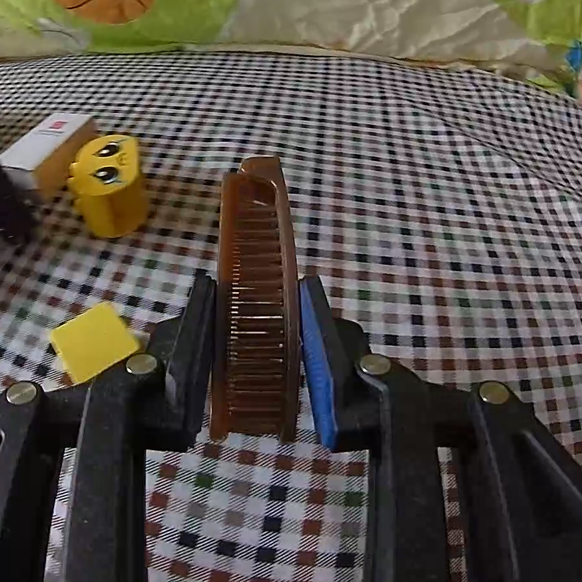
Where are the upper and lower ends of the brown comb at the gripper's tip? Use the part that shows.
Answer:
column 254, row 155 and column 255, row 442
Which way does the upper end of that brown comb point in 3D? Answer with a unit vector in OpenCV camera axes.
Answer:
x=-0.05, y=-0.93, z=0.36
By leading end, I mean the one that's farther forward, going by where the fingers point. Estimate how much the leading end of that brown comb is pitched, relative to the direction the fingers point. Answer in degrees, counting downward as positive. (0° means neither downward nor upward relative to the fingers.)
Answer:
-39
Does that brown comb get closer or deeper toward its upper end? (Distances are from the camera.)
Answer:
Deeper
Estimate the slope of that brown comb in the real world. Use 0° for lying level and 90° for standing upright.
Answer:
15°
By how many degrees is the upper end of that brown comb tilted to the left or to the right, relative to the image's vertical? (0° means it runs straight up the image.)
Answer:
0°
